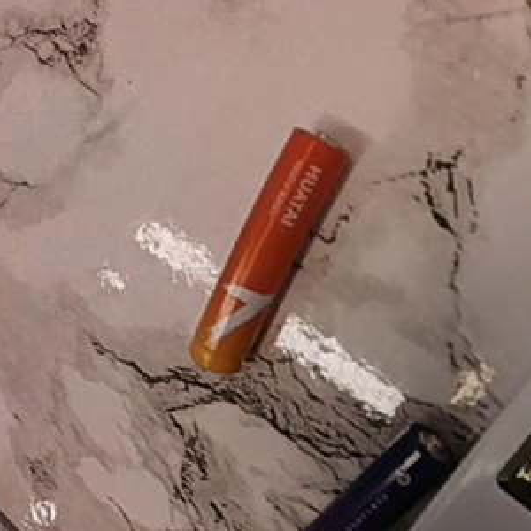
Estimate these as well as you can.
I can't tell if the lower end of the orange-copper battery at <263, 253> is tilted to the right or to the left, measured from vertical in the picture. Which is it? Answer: to the left
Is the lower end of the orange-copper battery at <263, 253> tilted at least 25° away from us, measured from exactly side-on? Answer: no
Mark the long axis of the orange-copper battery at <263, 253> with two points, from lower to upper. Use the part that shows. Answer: <207, 370> and <326, 140>
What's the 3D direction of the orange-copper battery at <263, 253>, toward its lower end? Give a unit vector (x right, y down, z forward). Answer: [-0.44, 0.86, 0.26]
